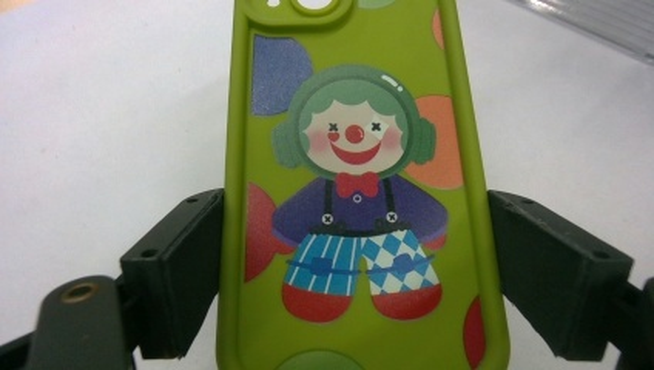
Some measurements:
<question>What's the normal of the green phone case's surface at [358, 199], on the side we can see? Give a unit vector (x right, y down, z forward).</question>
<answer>x=-0.02, y=-0.20, z=-0.98</answer>
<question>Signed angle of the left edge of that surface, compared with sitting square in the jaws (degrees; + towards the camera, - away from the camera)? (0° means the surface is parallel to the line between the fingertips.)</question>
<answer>-1</answer>
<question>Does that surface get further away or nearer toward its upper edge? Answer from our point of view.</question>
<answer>Further away.</answer>
